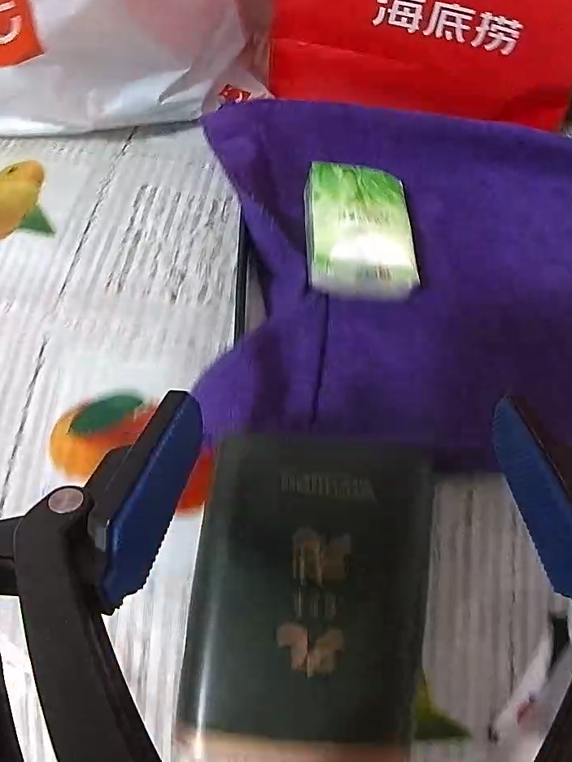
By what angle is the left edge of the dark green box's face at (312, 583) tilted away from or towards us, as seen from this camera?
towards by 6 degrees
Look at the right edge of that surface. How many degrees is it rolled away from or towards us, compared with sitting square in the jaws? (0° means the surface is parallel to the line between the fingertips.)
away by 9 degrees
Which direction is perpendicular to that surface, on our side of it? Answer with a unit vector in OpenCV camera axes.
x=0.06, y=-0.35, z=-0.94
